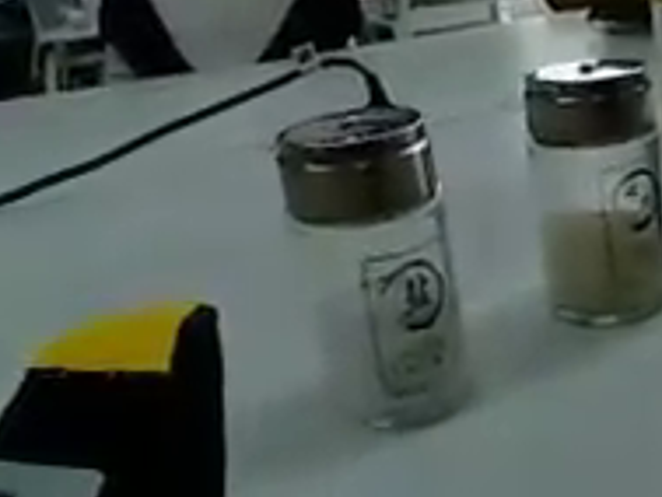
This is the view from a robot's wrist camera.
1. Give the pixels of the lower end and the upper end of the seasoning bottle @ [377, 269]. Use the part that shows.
[409, 425] and [353, 110]
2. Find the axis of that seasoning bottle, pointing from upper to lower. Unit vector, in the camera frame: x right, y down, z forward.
x=0.15, y=0.94, z=0.32
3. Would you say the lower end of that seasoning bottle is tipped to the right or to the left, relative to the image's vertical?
Right
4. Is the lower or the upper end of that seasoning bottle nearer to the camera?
Upper
